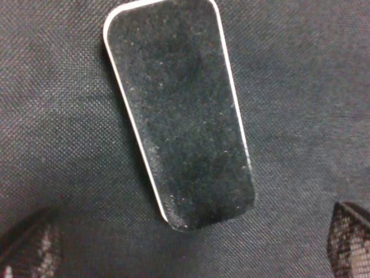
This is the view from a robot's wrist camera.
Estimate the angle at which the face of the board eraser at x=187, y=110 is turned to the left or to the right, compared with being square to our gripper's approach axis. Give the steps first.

Normal (right, down, forward): (0.14, 0.32, -0.94)
Fingers: (-0.01, -0.38, 0.93)
Result: right by 8 deg

